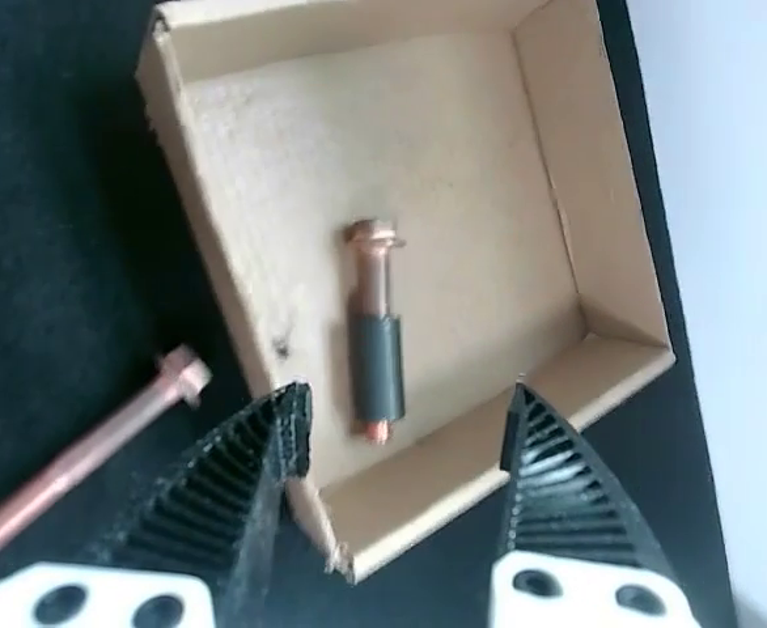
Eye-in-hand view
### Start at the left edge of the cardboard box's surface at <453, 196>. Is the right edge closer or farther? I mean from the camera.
farther

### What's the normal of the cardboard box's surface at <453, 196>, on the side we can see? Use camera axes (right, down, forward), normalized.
x=0.57, y=0.00, z=-0.82

